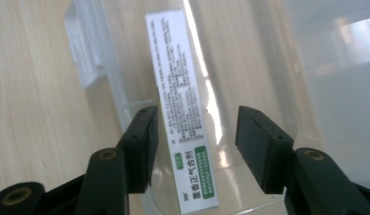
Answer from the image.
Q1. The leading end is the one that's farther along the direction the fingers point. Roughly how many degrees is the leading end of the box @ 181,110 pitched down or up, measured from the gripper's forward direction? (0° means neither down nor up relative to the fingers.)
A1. 72 deg up

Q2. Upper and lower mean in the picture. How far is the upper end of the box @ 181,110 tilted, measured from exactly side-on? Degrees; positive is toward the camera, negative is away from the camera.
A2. 2

